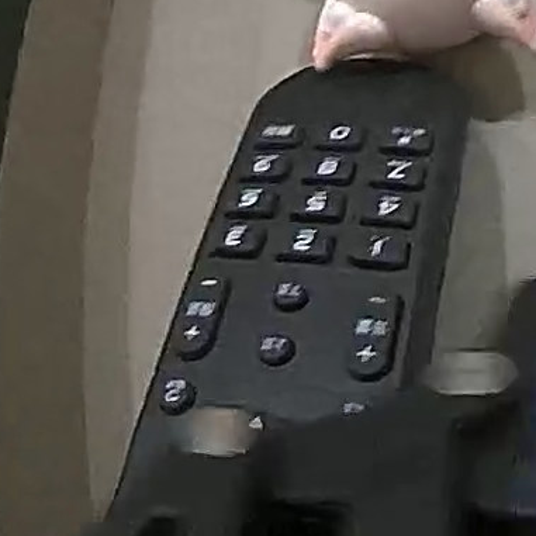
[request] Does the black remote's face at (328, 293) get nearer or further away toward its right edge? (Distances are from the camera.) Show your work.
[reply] Normal (right, down, forward): x=-0.27, y=-0.64, z=-0.72
Result: Nearer.
